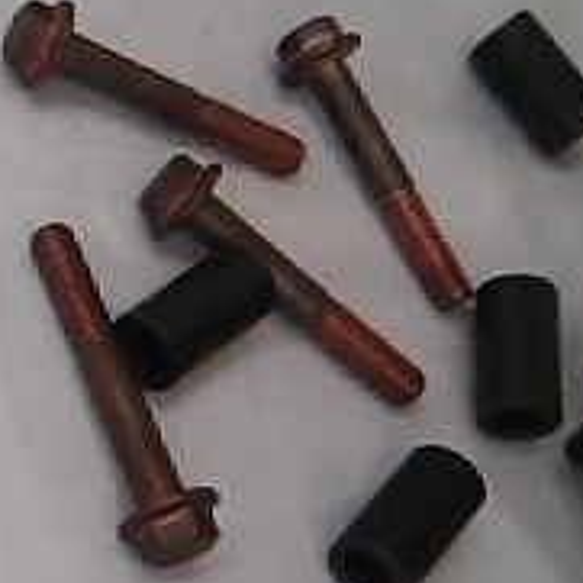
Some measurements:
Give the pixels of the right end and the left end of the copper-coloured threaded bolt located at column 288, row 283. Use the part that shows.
column 417, row 400 and column 162, row 169
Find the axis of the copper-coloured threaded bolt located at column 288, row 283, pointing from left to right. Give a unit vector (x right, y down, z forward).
[0.72, 0.66, 0.21]
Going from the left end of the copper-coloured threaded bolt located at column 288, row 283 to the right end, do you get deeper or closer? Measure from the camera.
Deeper.
